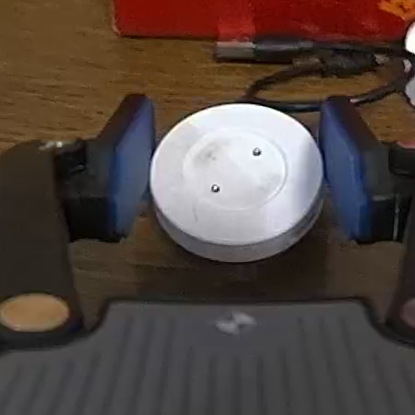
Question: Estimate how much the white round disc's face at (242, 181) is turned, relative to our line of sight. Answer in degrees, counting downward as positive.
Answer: -30

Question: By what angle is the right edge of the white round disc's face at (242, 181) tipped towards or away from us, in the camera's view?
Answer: Towards us by 1°.

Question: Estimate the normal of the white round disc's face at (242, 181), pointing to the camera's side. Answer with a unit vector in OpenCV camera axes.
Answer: [-0.06, -0.47, -0.88]

